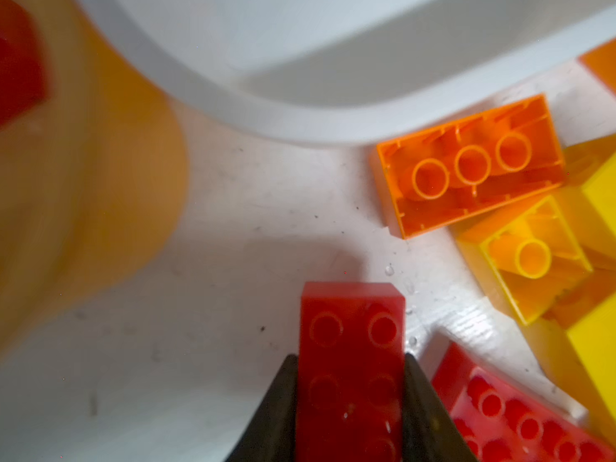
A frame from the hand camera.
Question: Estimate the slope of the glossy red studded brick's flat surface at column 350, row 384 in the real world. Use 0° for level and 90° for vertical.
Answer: 4 deg

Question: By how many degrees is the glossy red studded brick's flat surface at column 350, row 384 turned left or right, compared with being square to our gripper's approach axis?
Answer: 3 deg right

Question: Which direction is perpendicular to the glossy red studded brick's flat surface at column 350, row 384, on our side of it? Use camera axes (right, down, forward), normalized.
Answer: [-0.10, 0.03, -0.99]

